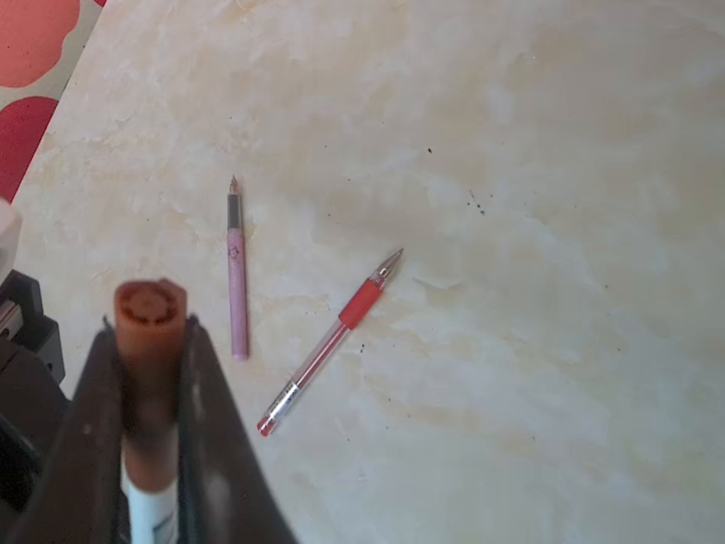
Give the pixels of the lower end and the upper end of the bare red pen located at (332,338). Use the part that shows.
(260,432) and (402,249)
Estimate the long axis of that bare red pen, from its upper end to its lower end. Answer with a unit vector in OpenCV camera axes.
[-0.63, 0.76, 0.19]
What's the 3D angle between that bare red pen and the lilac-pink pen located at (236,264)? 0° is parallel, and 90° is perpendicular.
51 degrees
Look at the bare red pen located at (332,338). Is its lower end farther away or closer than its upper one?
farther away
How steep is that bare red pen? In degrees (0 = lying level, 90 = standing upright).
1 degree
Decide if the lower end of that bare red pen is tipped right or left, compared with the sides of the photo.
left
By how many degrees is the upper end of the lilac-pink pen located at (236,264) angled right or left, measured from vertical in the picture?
left by 2 degrees
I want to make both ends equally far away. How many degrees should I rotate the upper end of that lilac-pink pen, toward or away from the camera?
turn it toward the camera by 14 degrees
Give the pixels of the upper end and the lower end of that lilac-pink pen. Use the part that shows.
(232,177) and (240,360)
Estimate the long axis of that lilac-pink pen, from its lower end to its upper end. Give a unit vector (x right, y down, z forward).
[-0.10, -0.97, 0.22]
